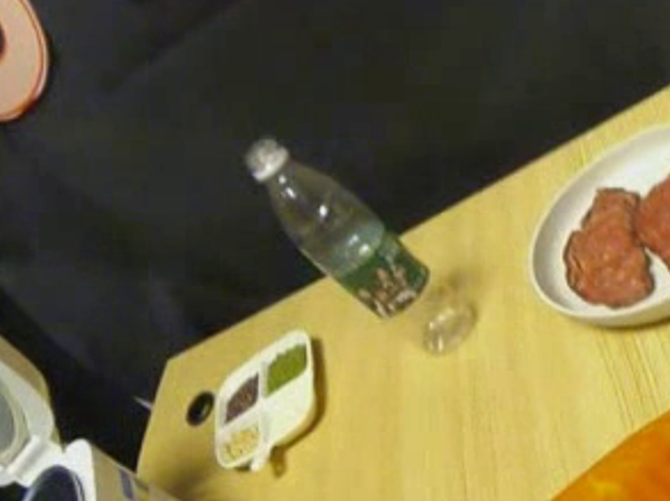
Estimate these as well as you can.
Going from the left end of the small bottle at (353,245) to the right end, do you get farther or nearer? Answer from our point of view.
Farther
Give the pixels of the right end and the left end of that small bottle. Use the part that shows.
(466,336) and (250,147)
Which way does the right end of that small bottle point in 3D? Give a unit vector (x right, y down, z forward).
(0.71, 0.66, 0.27)
